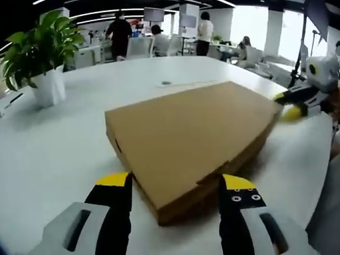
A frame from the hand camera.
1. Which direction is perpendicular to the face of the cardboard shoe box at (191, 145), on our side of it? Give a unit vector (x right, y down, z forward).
x=0.06, y=-0.76, z=-0.65
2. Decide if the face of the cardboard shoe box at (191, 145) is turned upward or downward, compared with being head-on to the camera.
Upward
